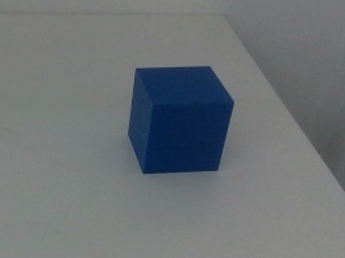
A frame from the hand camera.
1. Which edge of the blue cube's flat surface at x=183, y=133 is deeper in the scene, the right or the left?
right
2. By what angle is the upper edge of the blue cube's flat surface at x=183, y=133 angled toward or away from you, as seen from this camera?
36° toward
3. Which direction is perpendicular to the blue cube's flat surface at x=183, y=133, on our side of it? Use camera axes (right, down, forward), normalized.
(0.23, 0.57, -0.79)
